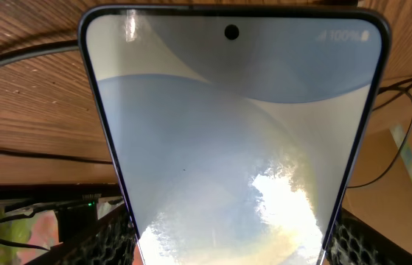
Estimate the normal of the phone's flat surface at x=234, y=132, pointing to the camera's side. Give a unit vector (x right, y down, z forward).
[-0.11, 0.47, -0.87]
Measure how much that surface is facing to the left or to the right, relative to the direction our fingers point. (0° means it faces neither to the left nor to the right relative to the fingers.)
0 degrees
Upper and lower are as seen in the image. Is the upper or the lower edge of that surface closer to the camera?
upper
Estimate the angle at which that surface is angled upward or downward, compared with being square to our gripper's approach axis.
down by 2 degrees
